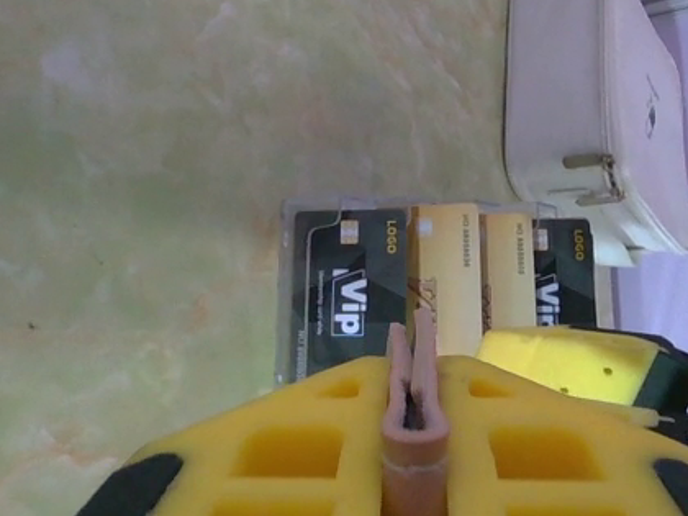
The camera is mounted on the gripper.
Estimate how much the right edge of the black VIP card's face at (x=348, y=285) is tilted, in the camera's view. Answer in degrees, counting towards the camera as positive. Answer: 14
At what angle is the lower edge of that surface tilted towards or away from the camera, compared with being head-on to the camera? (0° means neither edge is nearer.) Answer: Towards by 2°
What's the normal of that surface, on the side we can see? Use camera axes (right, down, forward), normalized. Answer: x=-0.25, y=-0.07, z=-0.97
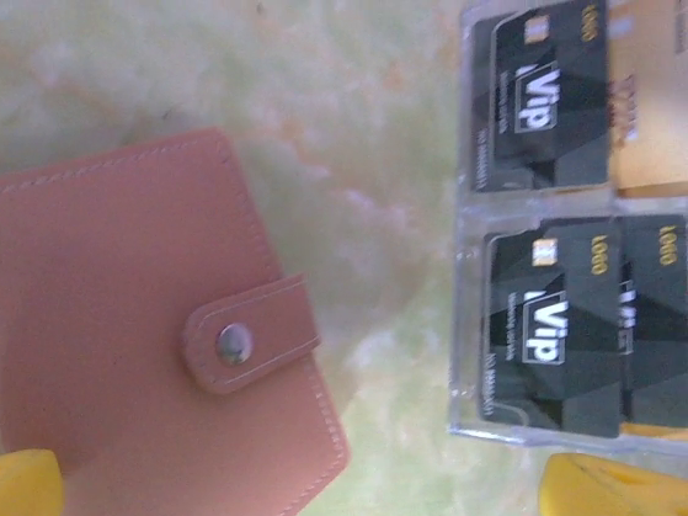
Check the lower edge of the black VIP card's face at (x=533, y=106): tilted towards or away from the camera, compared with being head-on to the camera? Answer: Towards
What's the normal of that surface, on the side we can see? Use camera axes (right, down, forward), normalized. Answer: x=-0.36, y=-0.19, z=-0.91
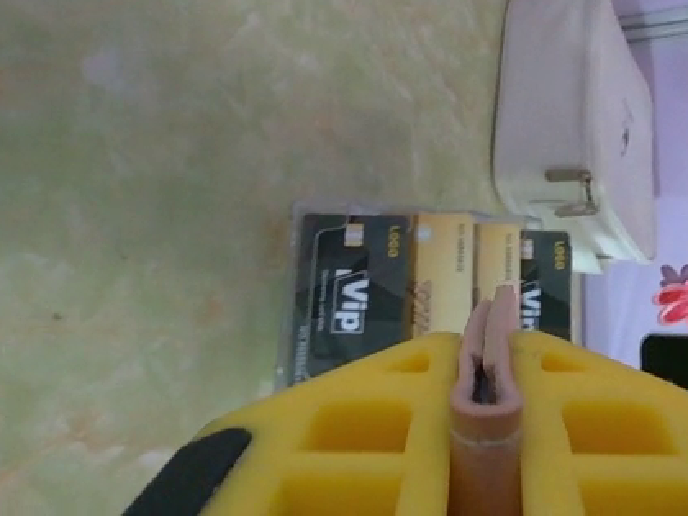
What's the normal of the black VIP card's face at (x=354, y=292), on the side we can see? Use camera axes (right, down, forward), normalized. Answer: x=-0.19, y=-0.07, z=-0.98
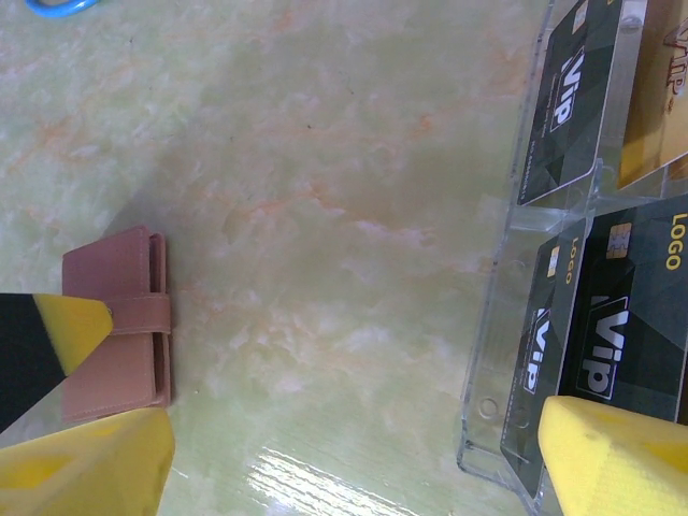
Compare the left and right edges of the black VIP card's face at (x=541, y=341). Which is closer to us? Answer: Right
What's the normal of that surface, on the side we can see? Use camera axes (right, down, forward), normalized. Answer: x=-0.96, y=-0.21, z=0.19
